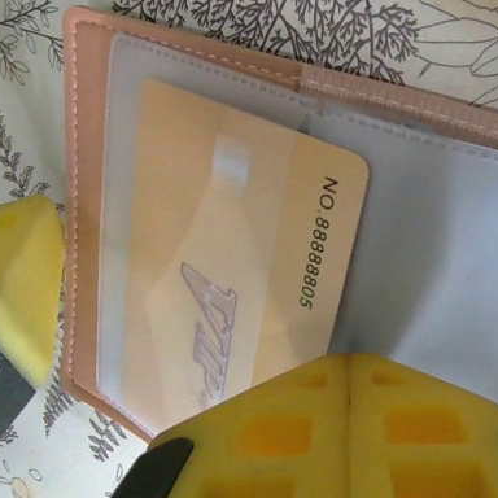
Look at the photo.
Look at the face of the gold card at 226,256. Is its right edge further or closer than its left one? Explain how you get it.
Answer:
Normal (right, down, forward): [-0.59, 0.30, -0.75]
Result: closer
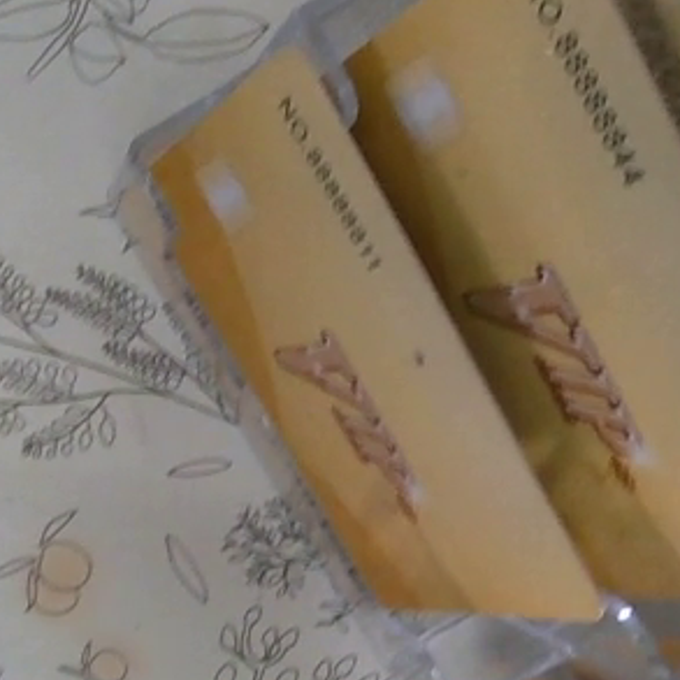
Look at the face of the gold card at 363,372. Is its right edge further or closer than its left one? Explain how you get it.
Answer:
Normal (right, down, forward): [-0.67, 0.46, -0.58]
Result: closer
